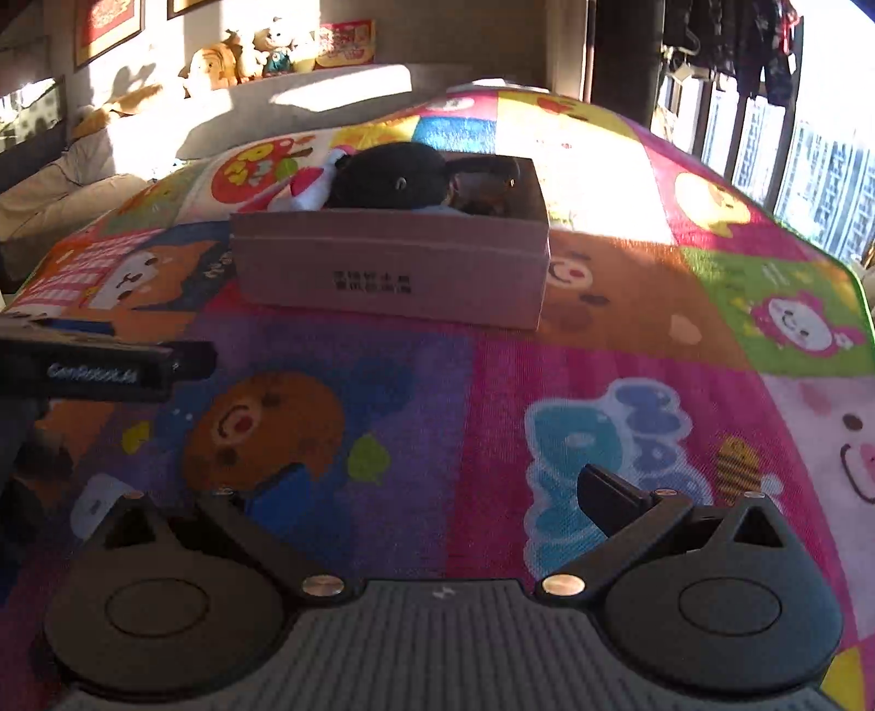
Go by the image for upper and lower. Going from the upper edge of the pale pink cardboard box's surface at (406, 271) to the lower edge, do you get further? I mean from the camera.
yes
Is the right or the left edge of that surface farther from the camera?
left
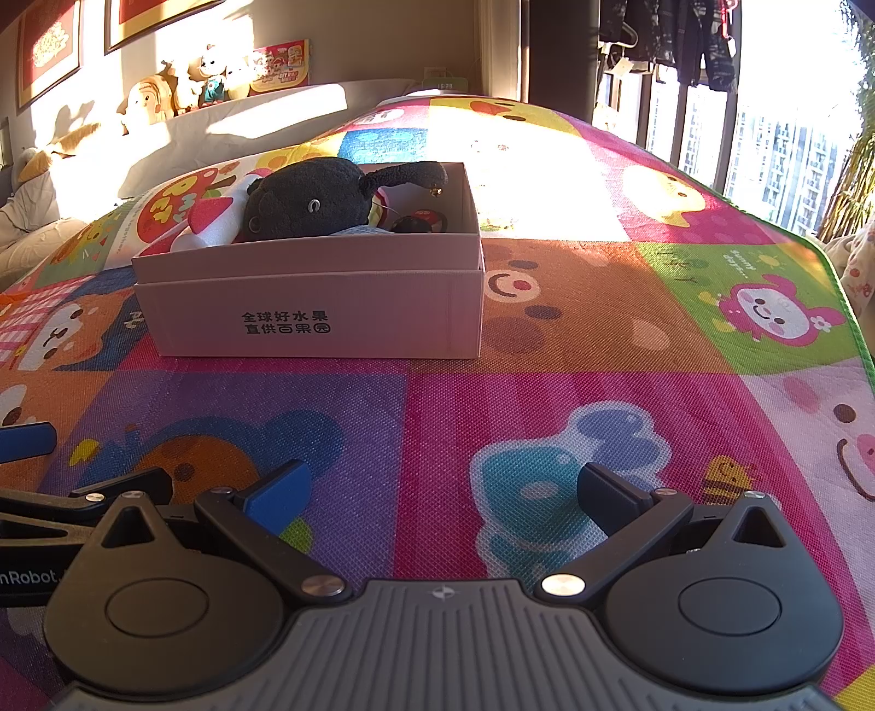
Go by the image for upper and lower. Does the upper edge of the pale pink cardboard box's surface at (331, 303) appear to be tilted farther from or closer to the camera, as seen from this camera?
closer
